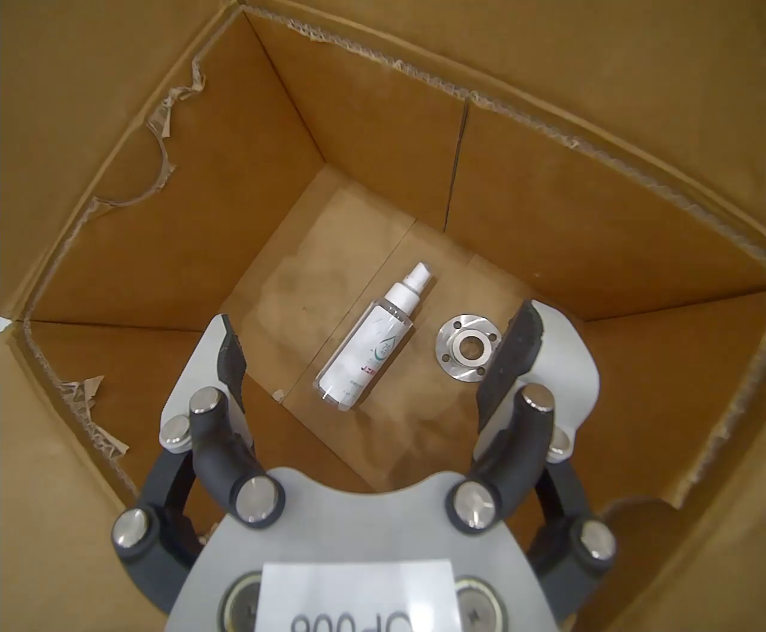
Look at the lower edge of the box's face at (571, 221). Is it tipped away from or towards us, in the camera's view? Away
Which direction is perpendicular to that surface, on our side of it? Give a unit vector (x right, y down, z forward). x=-0.59, y=0.81, z=-0.03
